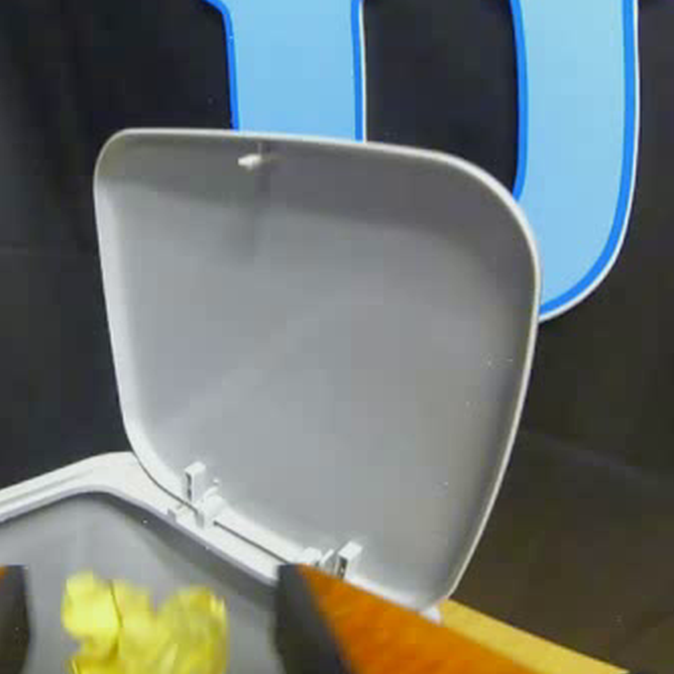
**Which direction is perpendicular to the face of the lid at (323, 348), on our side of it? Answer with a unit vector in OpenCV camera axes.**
(-0.58, 0.33, -0.74)

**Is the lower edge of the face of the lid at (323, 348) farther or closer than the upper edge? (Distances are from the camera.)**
farther

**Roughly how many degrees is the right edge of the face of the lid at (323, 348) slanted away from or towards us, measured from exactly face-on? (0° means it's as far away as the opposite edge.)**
towards by 40 deg

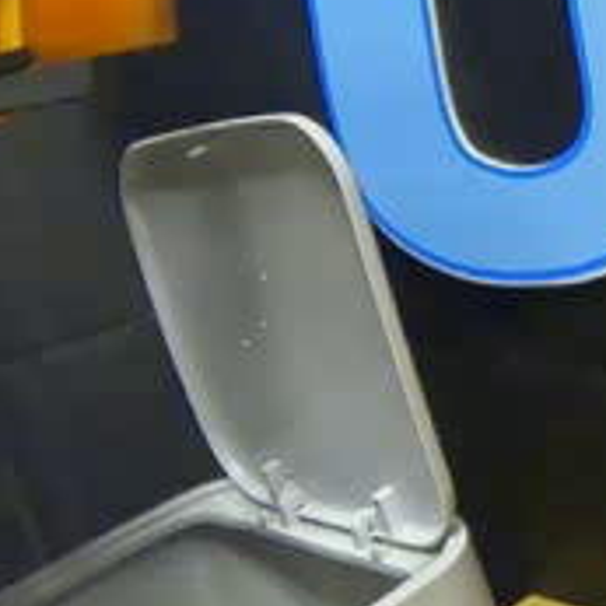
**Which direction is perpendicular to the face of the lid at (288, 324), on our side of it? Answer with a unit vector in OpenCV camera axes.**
(-0.78, 0.35, -0.51)

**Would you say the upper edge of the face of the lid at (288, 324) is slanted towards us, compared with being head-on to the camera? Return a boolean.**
true

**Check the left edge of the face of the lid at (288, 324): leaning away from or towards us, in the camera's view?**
away

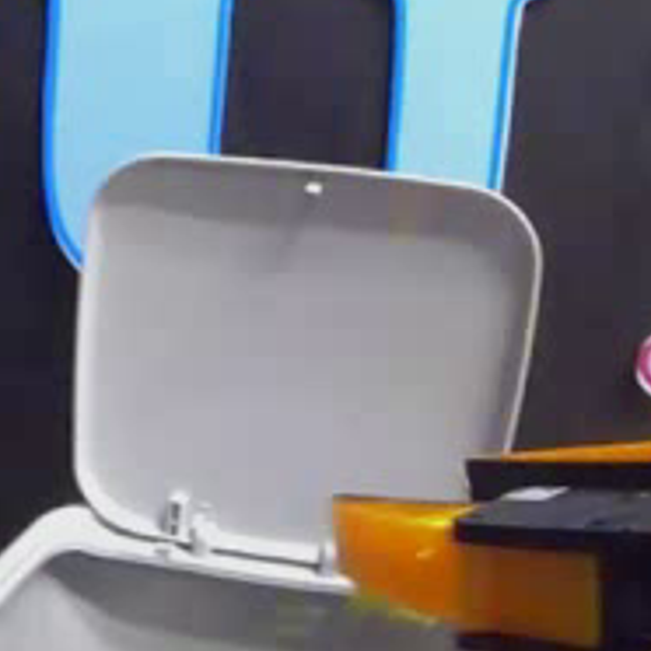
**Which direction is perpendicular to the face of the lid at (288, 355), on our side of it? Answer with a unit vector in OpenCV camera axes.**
(-0.02, 0.33, -0.94)

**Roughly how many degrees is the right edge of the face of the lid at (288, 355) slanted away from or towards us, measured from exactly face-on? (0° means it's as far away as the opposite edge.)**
towards by 3 deg

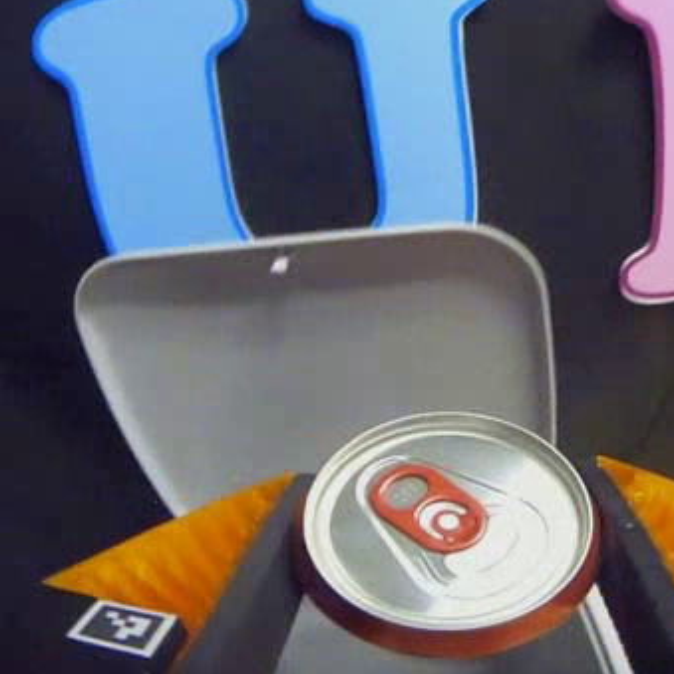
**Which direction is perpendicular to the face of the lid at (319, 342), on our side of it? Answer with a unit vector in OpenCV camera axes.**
(0.00, 0.50, -0.86)

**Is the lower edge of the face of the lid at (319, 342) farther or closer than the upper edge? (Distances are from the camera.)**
farther

